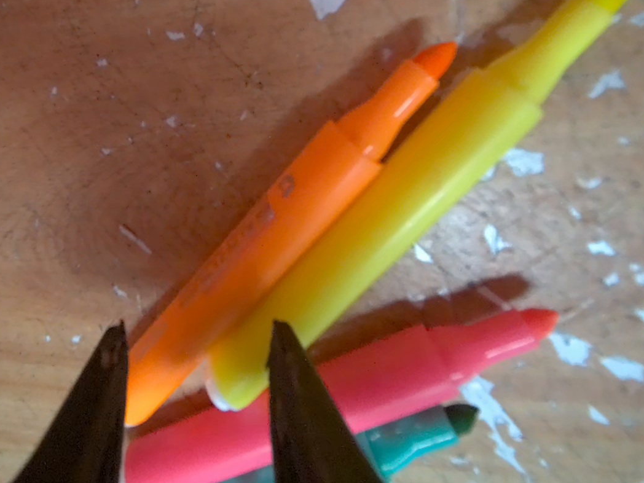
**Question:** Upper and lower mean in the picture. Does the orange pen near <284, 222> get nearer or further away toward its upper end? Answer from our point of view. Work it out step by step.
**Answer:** Ends: upper <450, 40>; lower <116, 407>
Axis, lower to upper (right, down, forward): (0.69, -0.68, -0.27)
Result: Nearer.

